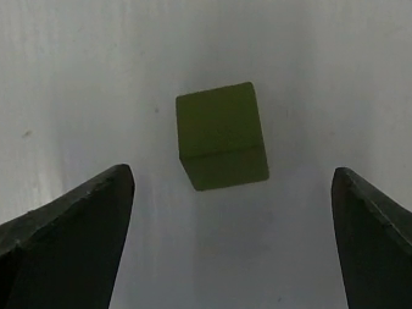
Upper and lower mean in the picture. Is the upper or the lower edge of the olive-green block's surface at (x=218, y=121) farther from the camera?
Upper
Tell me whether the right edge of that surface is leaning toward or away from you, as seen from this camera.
Toward
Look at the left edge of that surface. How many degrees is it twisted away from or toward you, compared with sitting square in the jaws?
6 degrees away
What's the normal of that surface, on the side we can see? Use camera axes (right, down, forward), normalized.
[-0.19, -0.44, -0.88]
